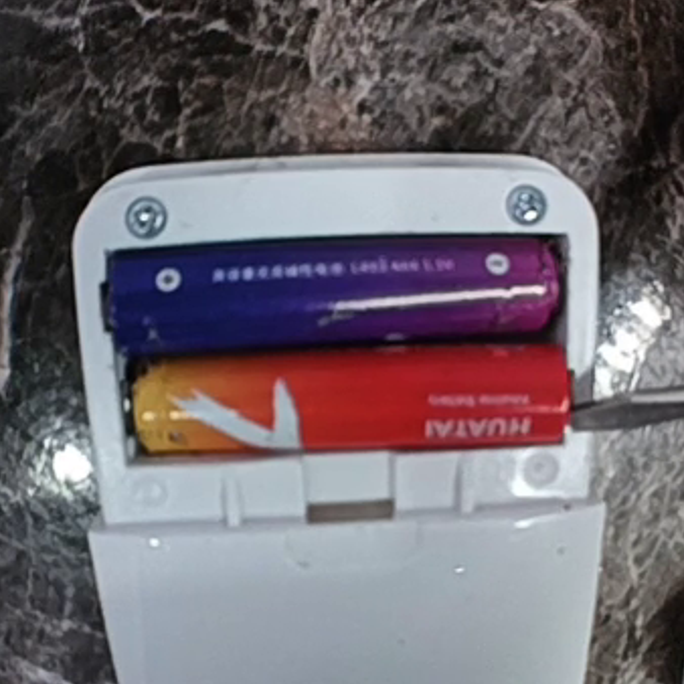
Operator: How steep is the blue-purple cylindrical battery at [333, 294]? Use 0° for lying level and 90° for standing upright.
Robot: 2°
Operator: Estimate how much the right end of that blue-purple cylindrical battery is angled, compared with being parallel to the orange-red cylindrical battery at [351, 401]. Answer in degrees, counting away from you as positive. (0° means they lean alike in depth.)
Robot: 3
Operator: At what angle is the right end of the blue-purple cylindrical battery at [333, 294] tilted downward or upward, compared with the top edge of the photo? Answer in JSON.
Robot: {"direction": "up", "degrees": 3}
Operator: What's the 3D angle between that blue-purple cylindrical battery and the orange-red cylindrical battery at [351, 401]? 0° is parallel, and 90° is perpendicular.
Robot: 4°
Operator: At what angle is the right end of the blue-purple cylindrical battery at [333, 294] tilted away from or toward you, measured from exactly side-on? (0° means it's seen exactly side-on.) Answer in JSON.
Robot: {"direction": "away", "degrees": 4}
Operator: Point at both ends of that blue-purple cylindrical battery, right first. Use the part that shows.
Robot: [560, 285] and [106, 311]
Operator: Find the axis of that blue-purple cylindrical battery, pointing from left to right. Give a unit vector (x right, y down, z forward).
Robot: (1.00, -0.06, 0.07)
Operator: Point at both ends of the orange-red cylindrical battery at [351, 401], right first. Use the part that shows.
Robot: [570, 394] and [132, 409]
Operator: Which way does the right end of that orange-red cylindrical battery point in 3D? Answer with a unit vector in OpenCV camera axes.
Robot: (1.00, -0.03, 0.02)
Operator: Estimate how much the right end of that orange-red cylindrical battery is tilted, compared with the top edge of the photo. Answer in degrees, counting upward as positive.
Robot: 2
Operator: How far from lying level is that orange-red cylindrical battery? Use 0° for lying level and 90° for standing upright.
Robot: 2°
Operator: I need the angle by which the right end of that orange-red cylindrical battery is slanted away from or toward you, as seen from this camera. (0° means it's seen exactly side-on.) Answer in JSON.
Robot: {"direction": "away", "degrees": 2}
